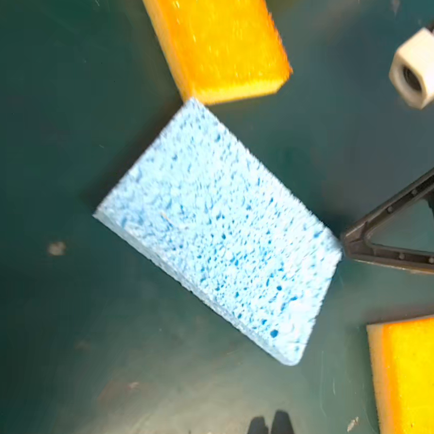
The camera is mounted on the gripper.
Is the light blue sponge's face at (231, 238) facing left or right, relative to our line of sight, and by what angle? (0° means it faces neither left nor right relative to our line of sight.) 24 degrees right
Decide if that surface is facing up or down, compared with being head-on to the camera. Up
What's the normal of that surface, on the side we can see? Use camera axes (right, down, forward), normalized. (0.37, -0.20, -0.91)
